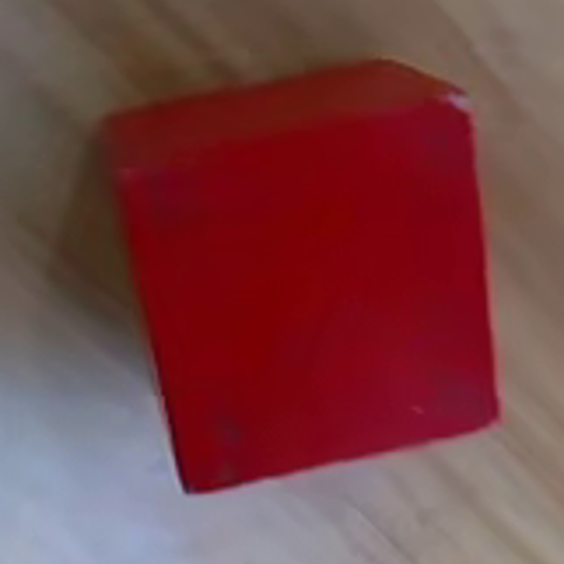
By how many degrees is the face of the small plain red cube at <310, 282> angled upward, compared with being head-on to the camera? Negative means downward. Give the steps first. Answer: Normal (right, down, forward): (0.15, 0.24, -0.96)
Result: -14
